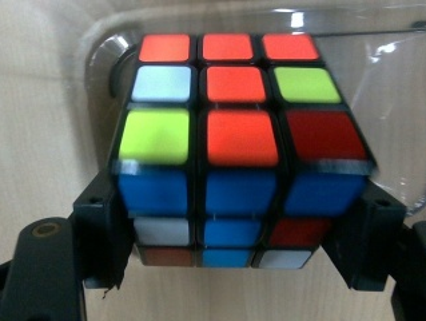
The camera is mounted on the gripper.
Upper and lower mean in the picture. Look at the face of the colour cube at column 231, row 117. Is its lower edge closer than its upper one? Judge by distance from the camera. Yes.
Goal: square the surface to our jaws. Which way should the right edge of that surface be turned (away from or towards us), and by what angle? Turn it away from us by 1°.
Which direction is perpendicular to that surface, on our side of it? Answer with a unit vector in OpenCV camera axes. x=0.04, y=-0.57, z=-0.82
